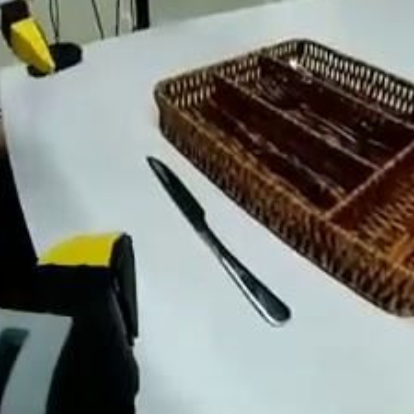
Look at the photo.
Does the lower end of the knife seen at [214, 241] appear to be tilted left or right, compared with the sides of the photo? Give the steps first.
Ends: lower [284, 322]; upper [152, 154]
Result: Right.

